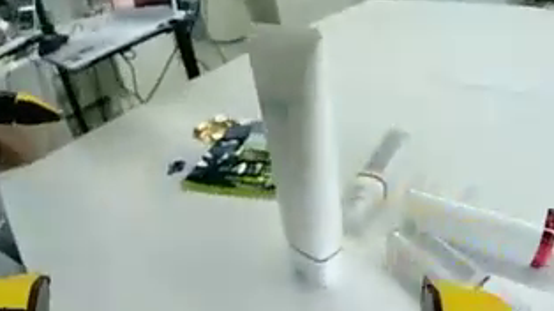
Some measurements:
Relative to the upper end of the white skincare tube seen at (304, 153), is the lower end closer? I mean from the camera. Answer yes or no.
no
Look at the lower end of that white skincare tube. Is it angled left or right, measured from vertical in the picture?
right
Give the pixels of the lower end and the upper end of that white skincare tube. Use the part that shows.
(324, 285) and (277, 22)
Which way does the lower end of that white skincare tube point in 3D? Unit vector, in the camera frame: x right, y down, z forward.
(0.19, 0.86, 0.48)
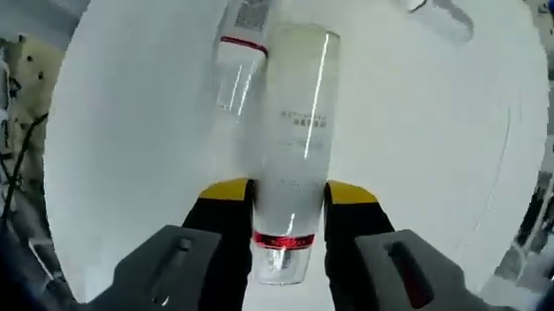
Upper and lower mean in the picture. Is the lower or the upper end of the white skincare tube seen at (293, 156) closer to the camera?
upper
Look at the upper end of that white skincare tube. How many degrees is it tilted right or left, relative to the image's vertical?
right by 6°
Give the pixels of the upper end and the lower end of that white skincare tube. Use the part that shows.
(306, 25) and (277, 284)
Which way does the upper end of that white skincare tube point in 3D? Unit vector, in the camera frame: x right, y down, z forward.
(0.10, -0.98, -0.17)
